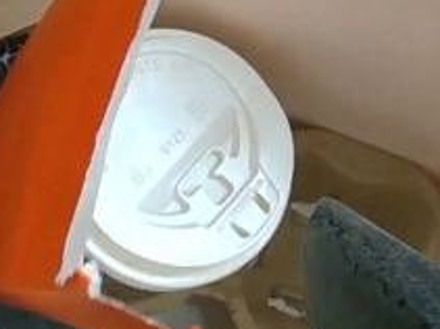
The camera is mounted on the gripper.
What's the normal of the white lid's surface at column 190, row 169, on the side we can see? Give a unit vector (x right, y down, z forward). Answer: [0.47, -0.08, -0.88]
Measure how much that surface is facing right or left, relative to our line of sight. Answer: 27° right
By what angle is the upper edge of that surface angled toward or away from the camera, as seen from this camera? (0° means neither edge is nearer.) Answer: 5° away
